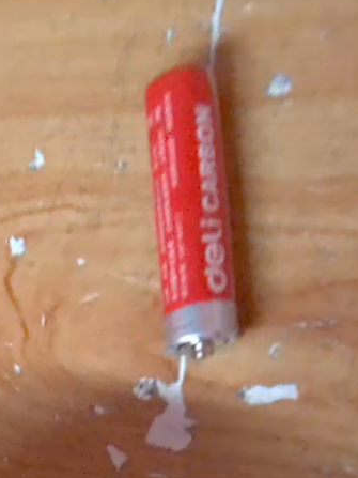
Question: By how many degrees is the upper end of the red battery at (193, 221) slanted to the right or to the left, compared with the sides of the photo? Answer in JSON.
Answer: {"direction": "left", "degrees": 7}

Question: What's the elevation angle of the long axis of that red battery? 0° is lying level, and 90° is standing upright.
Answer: 1°

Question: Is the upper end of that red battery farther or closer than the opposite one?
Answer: farther

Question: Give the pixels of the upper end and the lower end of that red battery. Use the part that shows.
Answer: (175, 69) and (208, 356)

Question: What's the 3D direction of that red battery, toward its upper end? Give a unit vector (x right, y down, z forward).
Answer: x=-0.16, y=-0.93, z=0.34

